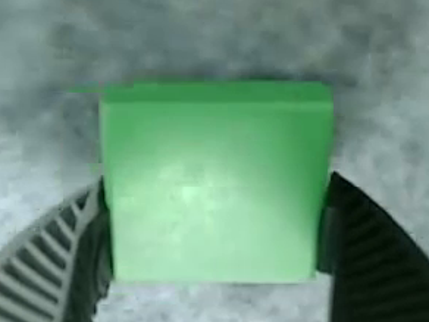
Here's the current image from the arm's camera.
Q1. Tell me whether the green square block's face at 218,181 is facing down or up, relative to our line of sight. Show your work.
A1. Normal (right, down, forward): (0.05, 0.45, -0.89)
Result: down

